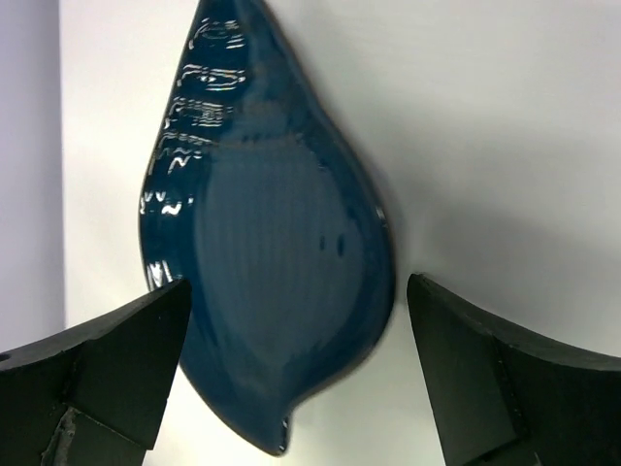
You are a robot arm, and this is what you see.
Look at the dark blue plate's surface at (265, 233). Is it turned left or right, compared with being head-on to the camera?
left
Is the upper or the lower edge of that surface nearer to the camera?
upper
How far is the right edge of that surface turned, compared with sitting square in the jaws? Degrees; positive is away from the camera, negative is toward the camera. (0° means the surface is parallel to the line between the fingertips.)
-32
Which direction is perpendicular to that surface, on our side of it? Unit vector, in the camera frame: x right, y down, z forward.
x=-0.53, y=0.16, z=-0.83
